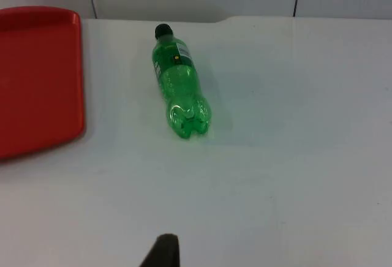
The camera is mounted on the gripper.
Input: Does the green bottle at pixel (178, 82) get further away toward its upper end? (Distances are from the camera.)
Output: yes
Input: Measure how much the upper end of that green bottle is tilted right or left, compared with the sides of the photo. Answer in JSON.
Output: {"direction": "left", "degrees": 17}
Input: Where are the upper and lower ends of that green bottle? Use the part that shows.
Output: (161, 24) and (194, 136)
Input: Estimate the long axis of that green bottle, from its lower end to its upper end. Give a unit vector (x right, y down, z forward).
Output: [-0.23, -0.76, 0.60]
